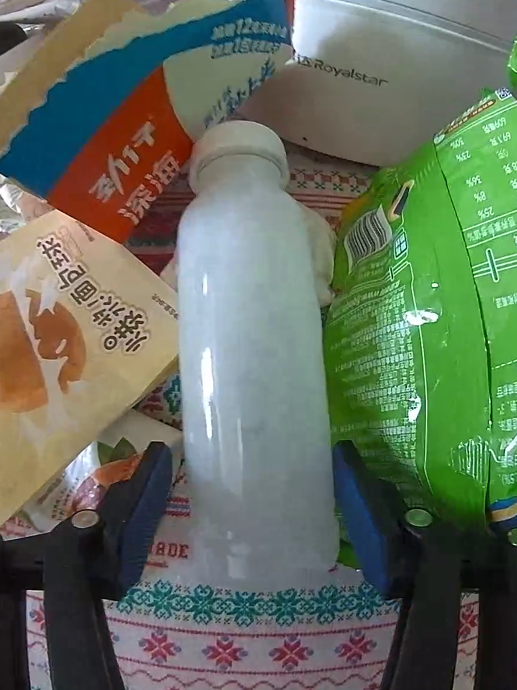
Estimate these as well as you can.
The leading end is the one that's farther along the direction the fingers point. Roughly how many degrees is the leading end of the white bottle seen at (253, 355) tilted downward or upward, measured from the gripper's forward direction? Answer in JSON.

{"direction": "up", "degrees": 66}

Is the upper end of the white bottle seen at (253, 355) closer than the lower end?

No

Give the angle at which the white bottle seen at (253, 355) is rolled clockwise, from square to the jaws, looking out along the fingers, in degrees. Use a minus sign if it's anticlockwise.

-6

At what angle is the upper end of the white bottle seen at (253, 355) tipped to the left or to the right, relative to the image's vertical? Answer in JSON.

{"direction": "left", "degrees": 5}

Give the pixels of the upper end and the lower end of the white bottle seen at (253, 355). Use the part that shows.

(232, 121) and (273, 589)

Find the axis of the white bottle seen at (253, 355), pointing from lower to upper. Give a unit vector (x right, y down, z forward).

x=-0.09, y=-0.98, z=0.19

